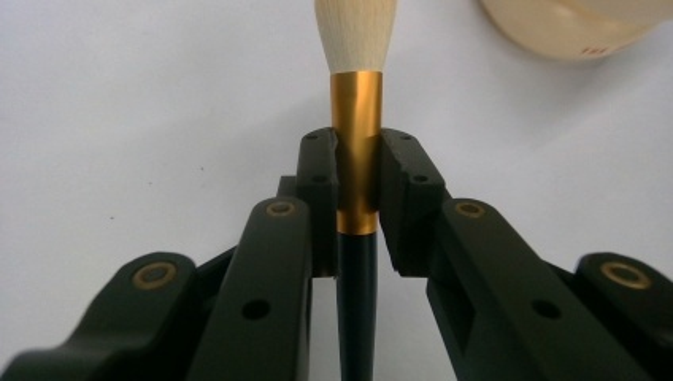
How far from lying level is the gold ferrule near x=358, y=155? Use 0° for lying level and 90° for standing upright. 16 degrees.
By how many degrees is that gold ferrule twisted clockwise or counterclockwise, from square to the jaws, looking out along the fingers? Counterclockwise by 2 degrees.
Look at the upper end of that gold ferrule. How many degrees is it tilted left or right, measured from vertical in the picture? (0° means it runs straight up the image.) Left by 1 degree.
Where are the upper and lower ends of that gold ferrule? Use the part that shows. x=356, y=73 and x=360, y=234
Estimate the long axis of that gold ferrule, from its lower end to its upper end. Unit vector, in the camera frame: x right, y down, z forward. [-0.03, -0.98, -0.20]
